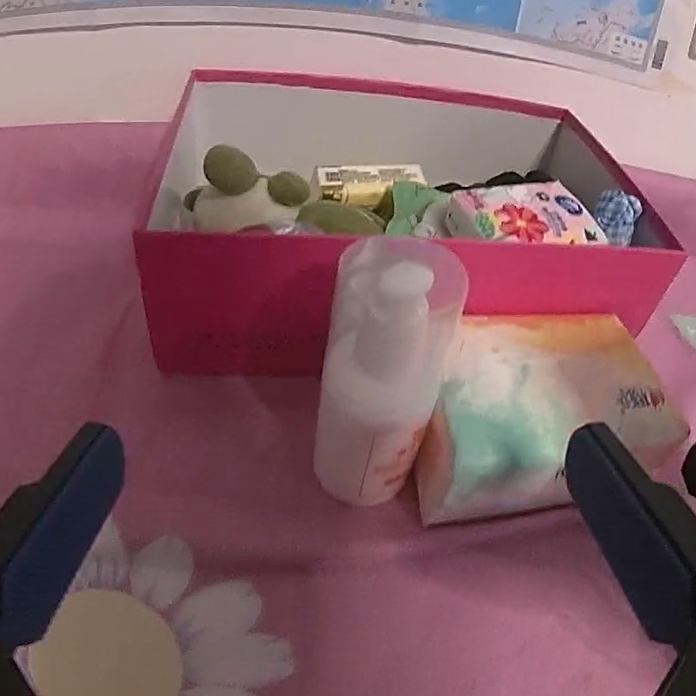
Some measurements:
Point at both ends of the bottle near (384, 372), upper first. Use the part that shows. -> (412, 238) and (354, 504)
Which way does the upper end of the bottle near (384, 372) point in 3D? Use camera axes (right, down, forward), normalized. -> x=0.14, y=-0.84, z=-0.52
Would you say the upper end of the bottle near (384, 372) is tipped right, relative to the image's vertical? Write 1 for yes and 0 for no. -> 1
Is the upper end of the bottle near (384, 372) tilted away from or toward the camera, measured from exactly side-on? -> Toward
